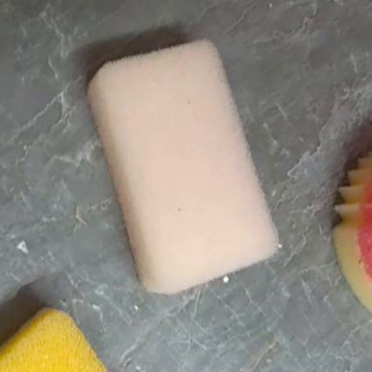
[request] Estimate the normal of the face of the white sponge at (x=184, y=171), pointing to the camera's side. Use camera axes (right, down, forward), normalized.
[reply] [0.39, -0.10, -0.92]
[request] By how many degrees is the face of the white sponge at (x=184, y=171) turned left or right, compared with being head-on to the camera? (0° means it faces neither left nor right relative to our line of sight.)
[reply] 23° right.
